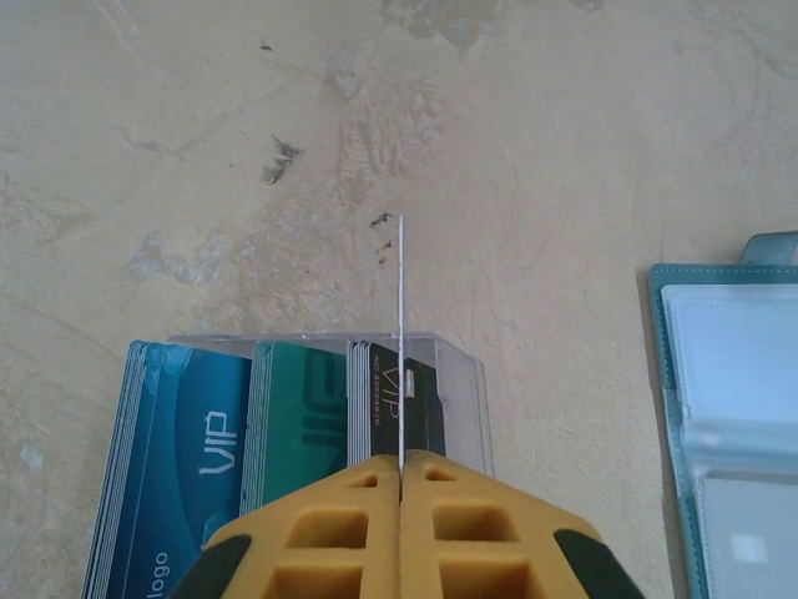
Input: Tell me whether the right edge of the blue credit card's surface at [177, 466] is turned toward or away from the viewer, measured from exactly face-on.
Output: away
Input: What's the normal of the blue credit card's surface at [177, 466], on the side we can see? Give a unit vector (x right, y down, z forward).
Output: x=0.66, y=-0.32, z=-0.68
